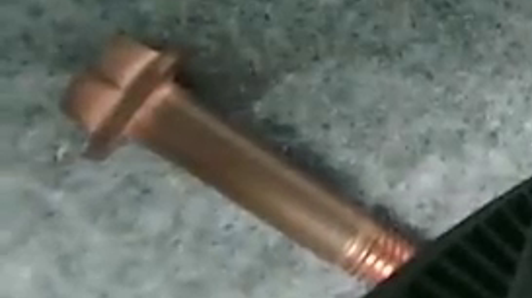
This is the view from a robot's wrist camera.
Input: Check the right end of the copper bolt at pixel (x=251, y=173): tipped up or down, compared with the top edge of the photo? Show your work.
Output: Ends: right (x=402, y=271); left (x=85, y=65)
Result: down
